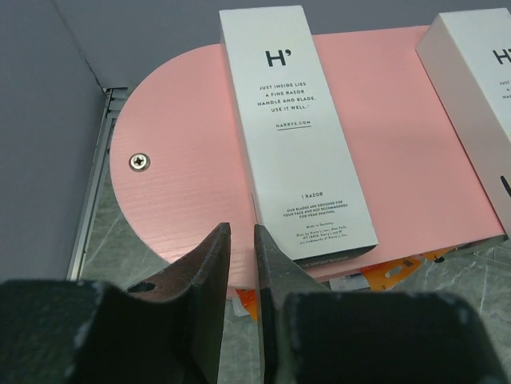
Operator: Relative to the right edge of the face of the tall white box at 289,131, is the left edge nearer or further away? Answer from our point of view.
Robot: Nearer.
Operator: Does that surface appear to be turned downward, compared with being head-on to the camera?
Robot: Nope.
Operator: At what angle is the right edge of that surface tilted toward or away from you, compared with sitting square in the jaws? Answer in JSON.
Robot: {"direction": "away", "degrees": 6}
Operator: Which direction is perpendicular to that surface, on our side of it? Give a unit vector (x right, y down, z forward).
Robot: [0.11, -0.34, -0.94]
